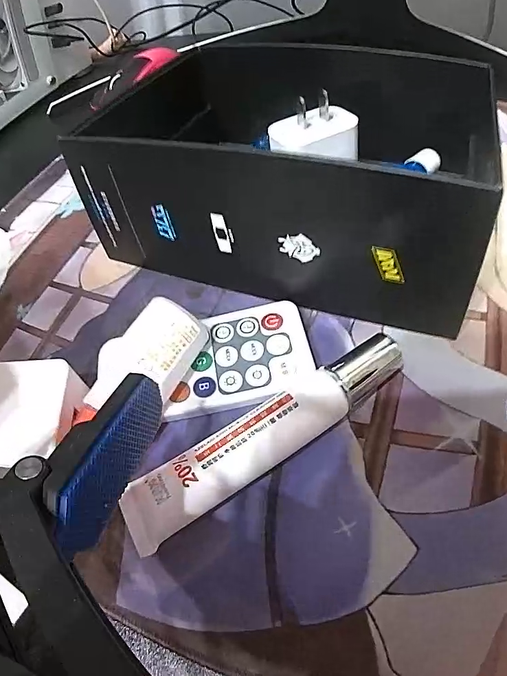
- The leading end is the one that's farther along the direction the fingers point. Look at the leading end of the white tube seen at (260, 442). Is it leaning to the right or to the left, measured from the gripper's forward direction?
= to the right
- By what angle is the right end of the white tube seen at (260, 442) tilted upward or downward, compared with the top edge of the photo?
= 33° upward
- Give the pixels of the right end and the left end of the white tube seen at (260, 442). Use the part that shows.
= (396, 345) and (120, 527)
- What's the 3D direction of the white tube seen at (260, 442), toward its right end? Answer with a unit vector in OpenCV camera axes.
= (0.84, -0.53, 0.13)
